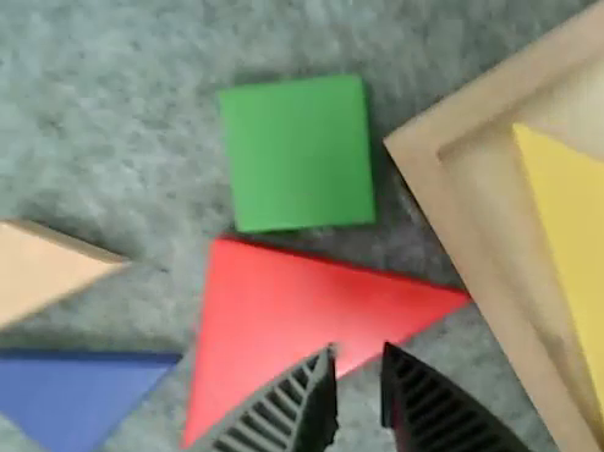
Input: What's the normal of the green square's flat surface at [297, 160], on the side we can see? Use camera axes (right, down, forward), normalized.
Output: [-0.24, 0.03, -0.97]
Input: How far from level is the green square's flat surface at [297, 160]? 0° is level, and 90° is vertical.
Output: 2°
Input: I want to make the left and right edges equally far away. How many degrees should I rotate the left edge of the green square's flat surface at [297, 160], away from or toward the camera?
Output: Turn it toward the camera by 14°
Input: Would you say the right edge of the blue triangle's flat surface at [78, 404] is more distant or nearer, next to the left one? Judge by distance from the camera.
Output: Nearer
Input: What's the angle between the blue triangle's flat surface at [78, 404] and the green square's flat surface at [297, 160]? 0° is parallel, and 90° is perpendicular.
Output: 2°
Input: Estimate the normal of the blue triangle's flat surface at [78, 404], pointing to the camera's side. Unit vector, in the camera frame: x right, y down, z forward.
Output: [-0.21, 0.04, -0.98]
